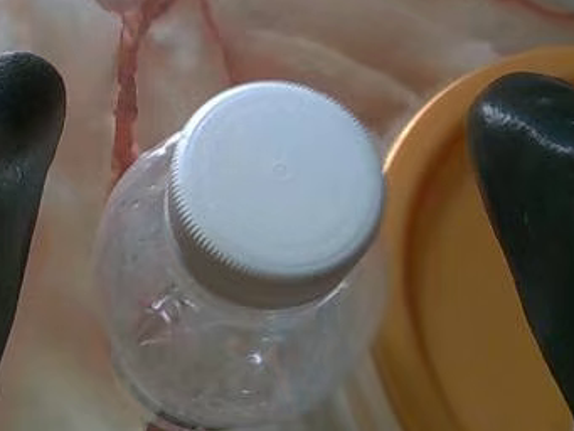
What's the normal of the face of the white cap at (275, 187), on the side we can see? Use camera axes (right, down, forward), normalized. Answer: [0.12, -0.32, -0.94]
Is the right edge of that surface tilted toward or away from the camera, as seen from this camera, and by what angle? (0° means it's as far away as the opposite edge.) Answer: 6 degrees away from the camera
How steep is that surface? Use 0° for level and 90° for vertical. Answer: 4 degrees
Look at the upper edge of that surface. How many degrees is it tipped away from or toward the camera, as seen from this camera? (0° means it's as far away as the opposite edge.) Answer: 21 degrees away from the camera
